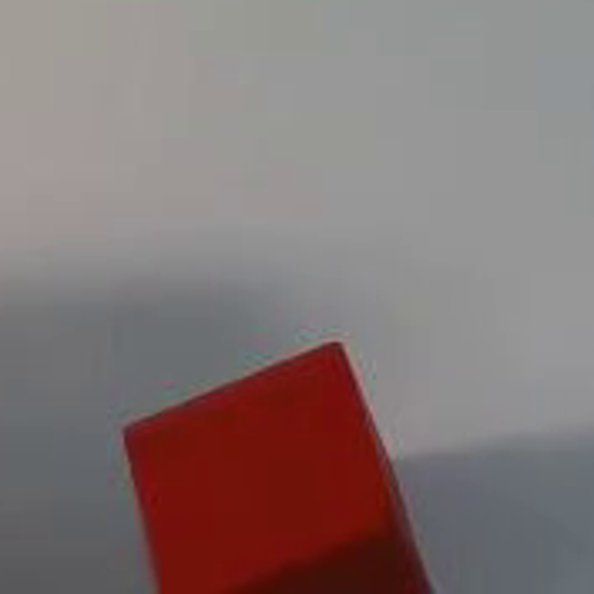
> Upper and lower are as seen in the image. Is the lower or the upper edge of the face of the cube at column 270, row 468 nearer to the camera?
The lower edge
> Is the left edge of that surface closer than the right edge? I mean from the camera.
Nope
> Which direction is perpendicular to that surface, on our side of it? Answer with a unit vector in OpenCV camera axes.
[-0.23, -0.63, -0.74]
